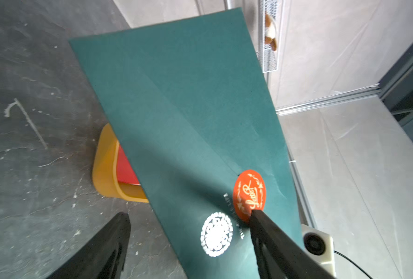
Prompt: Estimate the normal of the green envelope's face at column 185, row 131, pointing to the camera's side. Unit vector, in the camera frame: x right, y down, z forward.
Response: [0.55, -0.10, -0.83]

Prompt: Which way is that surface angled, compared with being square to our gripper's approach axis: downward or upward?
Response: Up

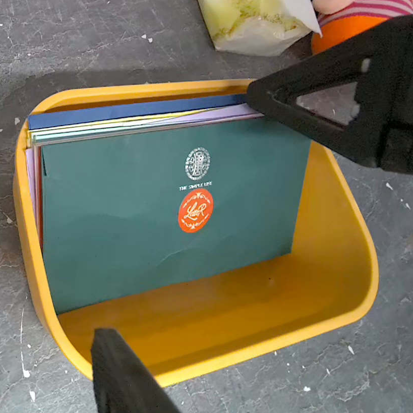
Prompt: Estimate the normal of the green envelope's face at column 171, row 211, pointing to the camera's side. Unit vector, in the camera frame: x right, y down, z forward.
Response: [0.71, 0.30, -0.64]

